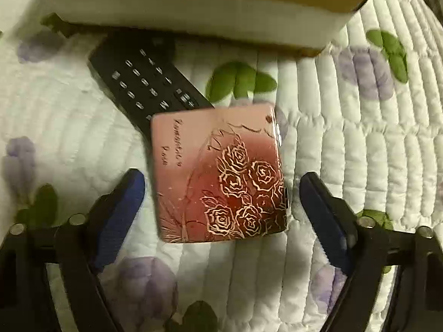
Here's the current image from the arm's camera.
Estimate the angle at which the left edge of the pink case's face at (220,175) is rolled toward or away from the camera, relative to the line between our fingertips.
away by 3 deg
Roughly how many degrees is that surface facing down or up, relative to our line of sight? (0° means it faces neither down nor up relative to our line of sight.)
down by 5 deg
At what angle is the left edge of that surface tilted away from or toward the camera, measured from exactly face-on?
away by 3 deg
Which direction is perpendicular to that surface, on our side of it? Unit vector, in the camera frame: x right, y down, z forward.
[-0.05, 0.05, -1.00]
